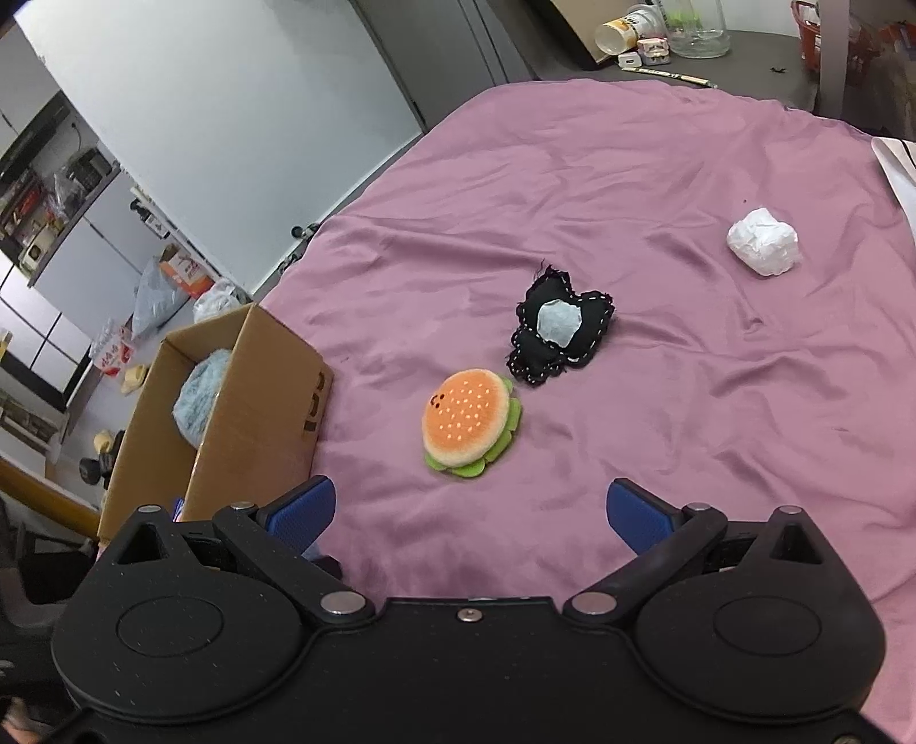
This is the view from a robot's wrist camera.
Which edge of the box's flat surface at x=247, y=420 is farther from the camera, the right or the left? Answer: the right edge
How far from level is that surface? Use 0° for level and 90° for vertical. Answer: 87 degrees
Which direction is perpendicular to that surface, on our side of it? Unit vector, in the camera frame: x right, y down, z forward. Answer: (0.87, -0.14, -0.46)
